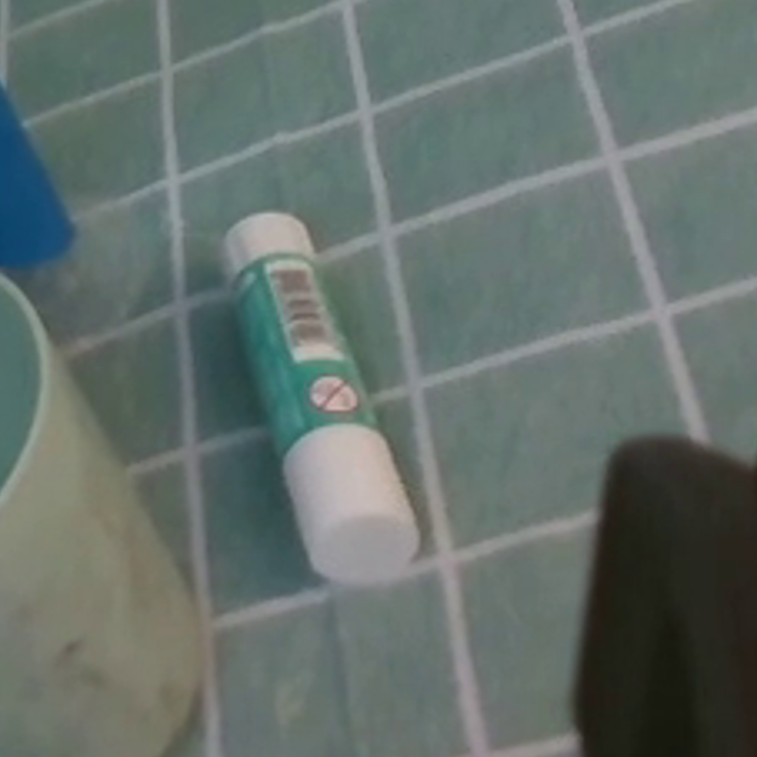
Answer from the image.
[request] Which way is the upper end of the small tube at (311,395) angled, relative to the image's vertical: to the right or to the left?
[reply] left
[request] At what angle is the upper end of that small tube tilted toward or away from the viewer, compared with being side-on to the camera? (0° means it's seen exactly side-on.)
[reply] 40 degrees away
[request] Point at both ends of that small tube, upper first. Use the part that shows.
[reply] (251,216) and (374,583)
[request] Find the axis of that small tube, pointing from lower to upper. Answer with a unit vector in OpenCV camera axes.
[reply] [-0.25, -0.72, 0.64]
